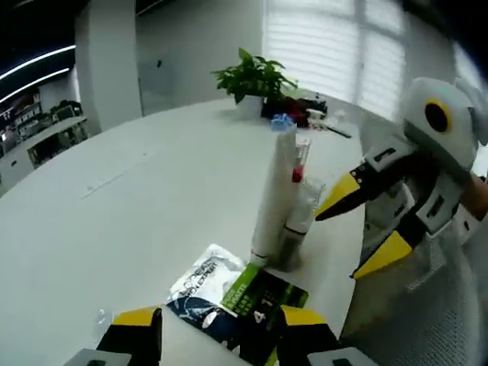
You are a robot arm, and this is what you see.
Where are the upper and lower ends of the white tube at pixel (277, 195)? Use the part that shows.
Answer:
(291, 124) and (257, 265)
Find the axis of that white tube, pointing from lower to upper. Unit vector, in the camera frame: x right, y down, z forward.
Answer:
x=0.10, y=-0.85, z=-0.52
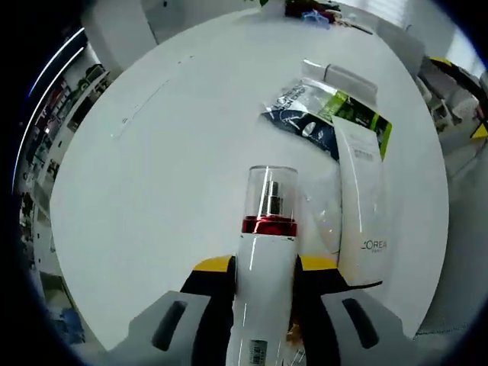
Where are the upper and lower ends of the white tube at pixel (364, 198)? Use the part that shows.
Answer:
(349, 113) and (359, 285)
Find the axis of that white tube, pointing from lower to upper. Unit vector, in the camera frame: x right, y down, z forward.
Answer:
x=0.19, y=-0.91, z=0.37
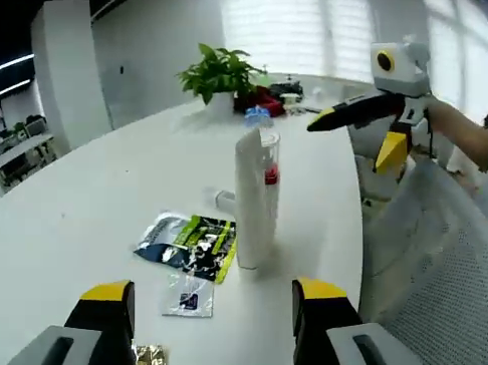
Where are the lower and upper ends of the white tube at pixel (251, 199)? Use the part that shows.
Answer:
(251, 269) and (248, 129)
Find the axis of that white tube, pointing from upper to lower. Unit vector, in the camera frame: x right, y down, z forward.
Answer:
x=0.04, y=0.86, z=0.50
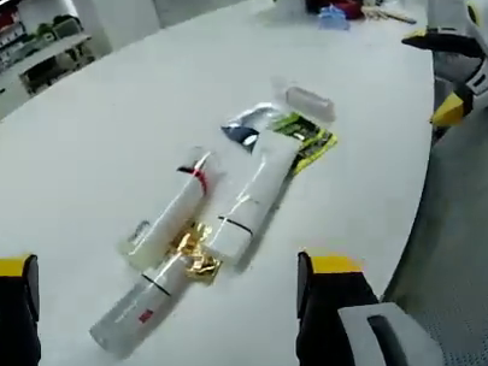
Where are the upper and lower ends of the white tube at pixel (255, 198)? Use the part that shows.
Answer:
(287, 135) and (219, 259)
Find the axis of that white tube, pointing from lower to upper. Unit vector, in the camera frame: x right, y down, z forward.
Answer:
x=0.42, y=-0.68, z=0.60
